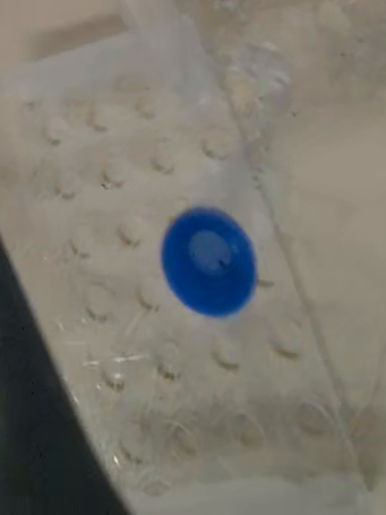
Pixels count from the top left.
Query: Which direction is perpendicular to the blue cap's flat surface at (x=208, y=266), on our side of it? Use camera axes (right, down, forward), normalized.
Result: [0.05, -0.34, -0.94]
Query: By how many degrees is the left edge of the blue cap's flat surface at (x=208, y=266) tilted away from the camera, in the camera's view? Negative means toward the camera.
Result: -4
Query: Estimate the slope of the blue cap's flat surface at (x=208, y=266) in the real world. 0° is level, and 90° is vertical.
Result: 21°.
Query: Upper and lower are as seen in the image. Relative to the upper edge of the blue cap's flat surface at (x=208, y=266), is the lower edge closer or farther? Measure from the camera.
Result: Closer.
